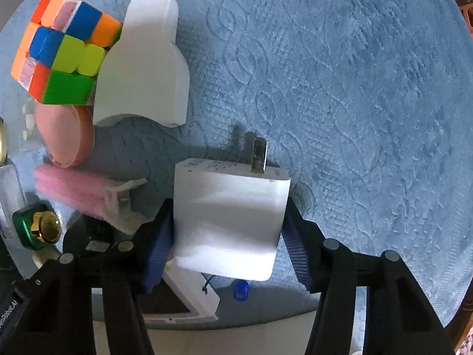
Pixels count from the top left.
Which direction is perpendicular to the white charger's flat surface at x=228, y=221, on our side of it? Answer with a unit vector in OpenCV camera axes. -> [-0.09, 0.20, -0.98]
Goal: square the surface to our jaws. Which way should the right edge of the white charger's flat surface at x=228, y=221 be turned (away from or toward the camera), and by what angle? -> Turn it 7 degrees away from the camera.
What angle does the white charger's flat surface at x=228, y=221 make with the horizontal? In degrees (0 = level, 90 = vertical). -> 3 degrees.
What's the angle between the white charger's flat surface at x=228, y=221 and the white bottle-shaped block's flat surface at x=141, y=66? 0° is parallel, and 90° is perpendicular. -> 2 degrees.
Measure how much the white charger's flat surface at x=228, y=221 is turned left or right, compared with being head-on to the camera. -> 8 degrees left.
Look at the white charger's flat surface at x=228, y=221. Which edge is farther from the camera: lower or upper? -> The lower edge.
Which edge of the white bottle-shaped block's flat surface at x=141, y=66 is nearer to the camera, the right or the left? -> The right edge.
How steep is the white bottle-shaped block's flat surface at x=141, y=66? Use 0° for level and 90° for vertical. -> 1 degree.
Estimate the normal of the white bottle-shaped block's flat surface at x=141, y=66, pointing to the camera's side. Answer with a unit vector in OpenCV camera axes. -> [-0.08, 0.22, -0.97]
